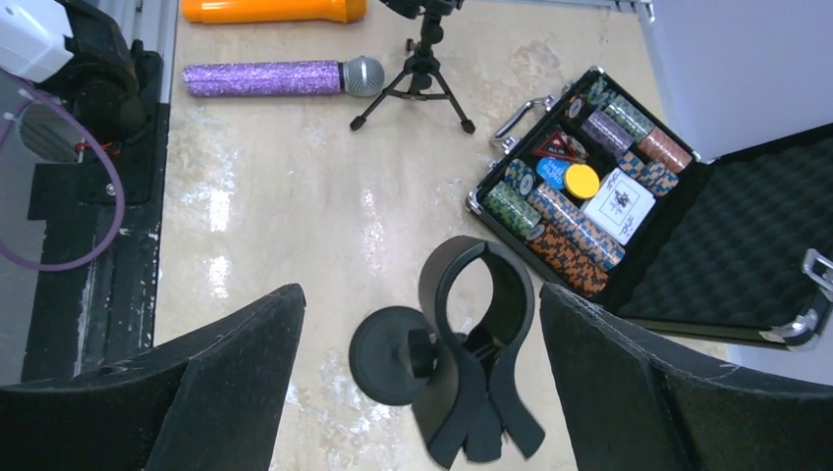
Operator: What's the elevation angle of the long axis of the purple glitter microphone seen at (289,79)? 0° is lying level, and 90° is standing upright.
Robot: 3°
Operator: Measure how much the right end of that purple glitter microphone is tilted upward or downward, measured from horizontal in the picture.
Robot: up by 1°
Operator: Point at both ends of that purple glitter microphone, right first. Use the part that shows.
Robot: (383,77) and (184,80)
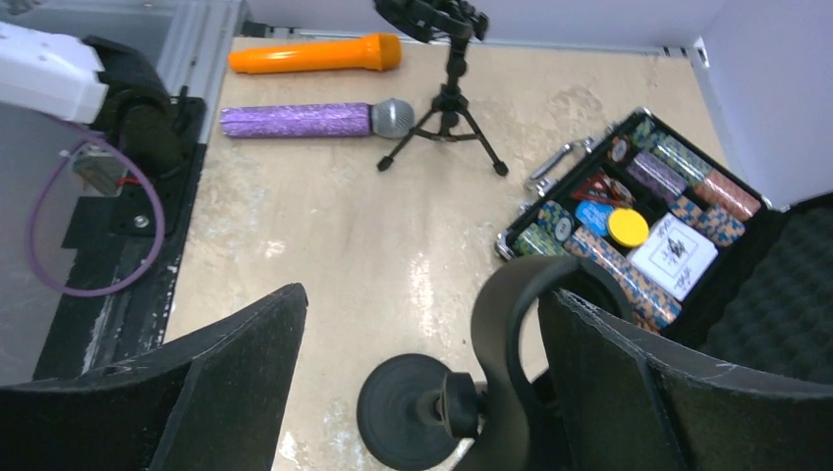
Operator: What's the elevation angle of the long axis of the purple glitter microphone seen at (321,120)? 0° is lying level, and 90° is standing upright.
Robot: 4°
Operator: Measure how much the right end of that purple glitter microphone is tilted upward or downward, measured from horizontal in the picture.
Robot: up by 1°
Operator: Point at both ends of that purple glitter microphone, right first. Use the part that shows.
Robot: (414,118) and (220,123)
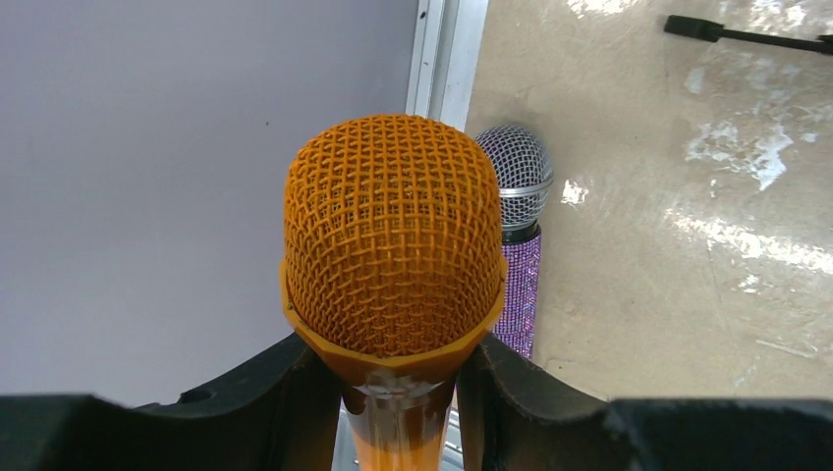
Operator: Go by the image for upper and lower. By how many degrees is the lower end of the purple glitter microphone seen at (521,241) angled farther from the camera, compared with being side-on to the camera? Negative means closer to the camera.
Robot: 32
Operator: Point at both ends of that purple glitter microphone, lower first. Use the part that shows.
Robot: (518,358) and (523,124)
